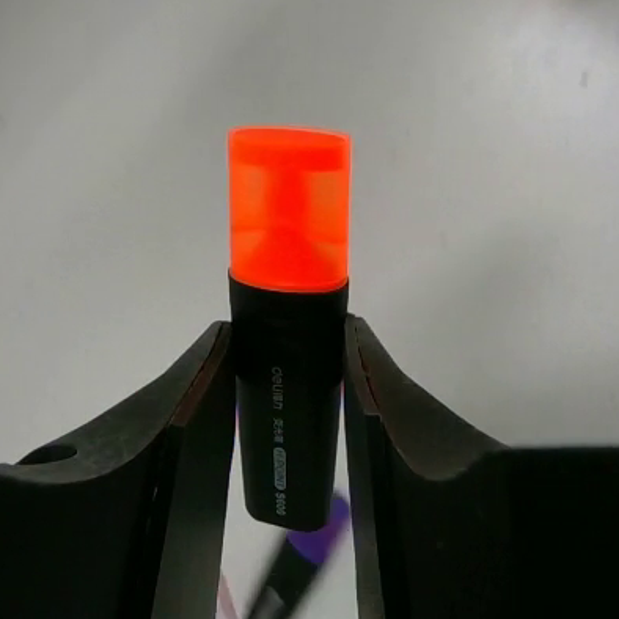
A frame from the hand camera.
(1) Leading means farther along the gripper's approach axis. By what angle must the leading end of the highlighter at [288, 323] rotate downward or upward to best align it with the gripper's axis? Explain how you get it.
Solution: Ends: upper [286, 127]; lower [291, 530]
Axis, lower to upper (right, down, forward): (0.00, -0.91, -0.42)
Fingers: (0.00, -0.82, 0.57)
Result: Turn it downward by 59 degrees.
